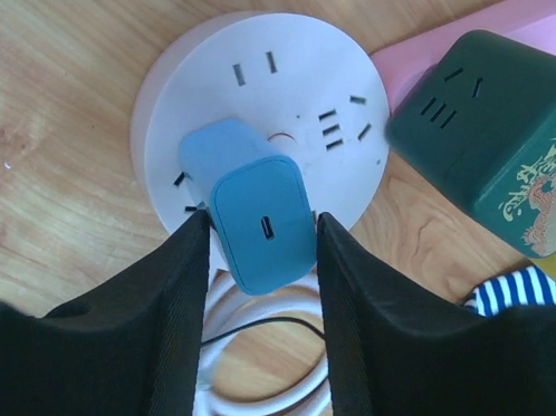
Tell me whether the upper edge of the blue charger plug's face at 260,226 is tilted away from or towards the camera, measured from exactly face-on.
Towards.
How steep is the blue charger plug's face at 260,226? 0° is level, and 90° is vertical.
9°.
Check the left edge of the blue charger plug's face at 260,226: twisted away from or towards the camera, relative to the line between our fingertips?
Towards.
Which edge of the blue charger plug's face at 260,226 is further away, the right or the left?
Right.
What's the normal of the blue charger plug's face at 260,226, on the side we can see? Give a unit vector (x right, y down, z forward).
[0.29, 0.31, -0.91]
